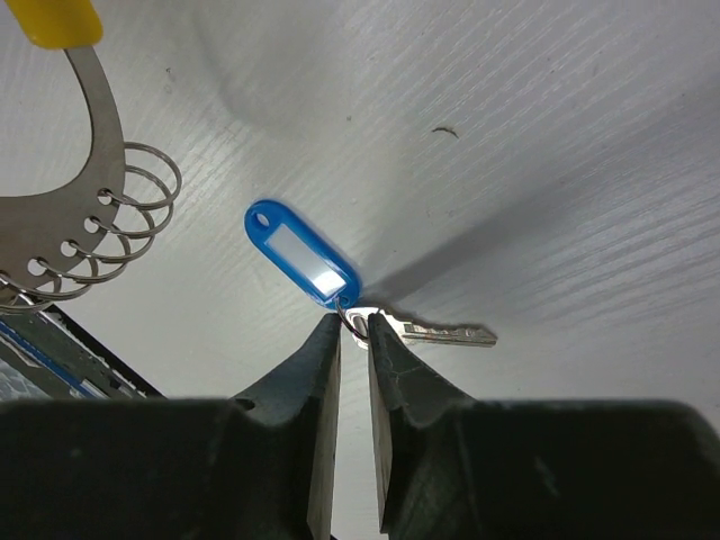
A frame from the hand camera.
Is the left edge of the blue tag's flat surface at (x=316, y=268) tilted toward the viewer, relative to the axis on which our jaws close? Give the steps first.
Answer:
Normal (right, down, forward): [-0.38, 0.52, -0.76]
Line between the fingertips: [1.00, 0.00, 0.01]
Result: No.
